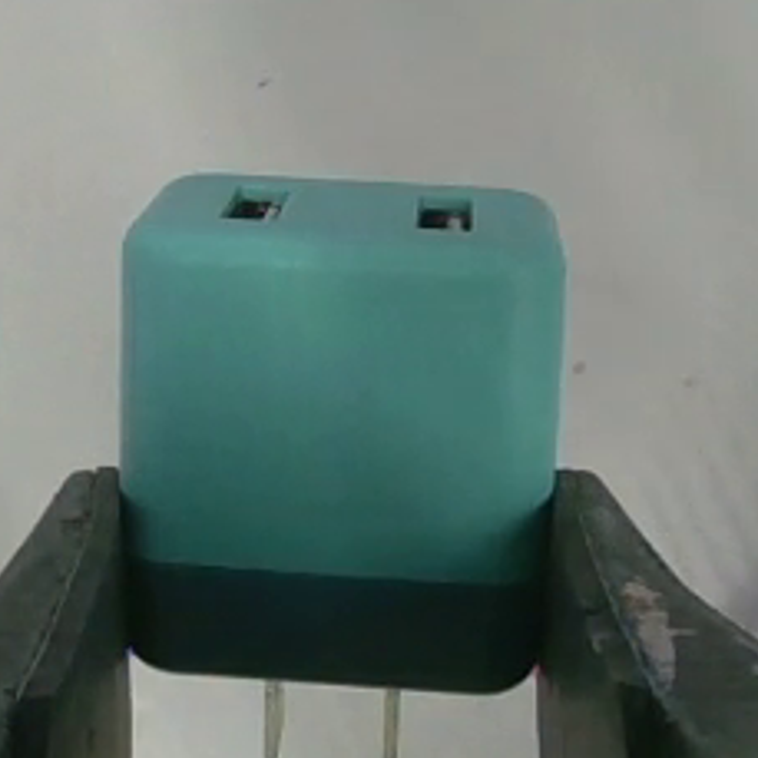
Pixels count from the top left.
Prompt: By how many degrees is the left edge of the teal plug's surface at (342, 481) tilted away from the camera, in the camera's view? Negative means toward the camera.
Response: 4

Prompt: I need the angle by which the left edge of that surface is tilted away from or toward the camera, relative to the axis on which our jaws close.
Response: away from the camera by 3 deg

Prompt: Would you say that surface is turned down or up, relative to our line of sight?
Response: down

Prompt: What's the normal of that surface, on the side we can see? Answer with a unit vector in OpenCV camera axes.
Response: x=-0.05, y=0.38, z=-0.92

